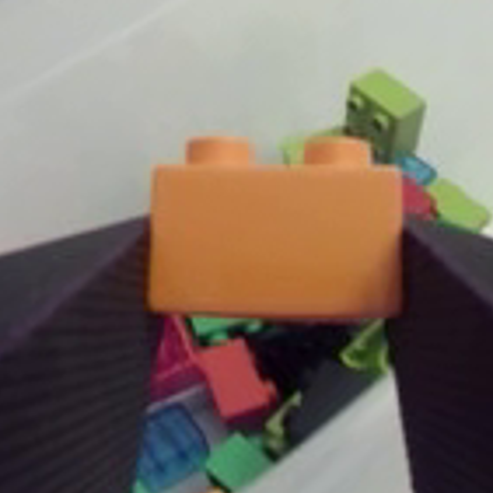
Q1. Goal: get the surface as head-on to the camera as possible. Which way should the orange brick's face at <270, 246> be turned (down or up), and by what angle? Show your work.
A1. Normal (right, down, forward): [-0.05, 0.03, -1.00]
Result: Turn it 2 degrees up

